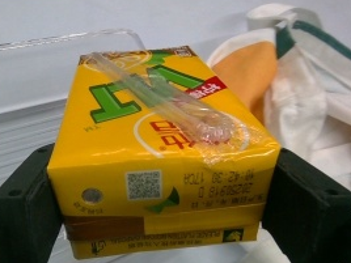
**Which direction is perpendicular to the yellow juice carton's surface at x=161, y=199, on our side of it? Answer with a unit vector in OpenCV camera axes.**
(0.17, 0.42, -0.89)

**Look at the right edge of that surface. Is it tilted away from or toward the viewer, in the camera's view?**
Away

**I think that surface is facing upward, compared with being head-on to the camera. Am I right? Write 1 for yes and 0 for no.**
0

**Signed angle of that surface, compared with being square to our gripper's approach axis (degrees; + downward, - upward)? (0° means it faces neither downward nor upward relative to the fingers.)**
10

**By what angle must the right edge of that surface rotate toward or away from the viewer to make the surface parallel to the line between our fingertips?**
Turn it toward the viewer by 2°

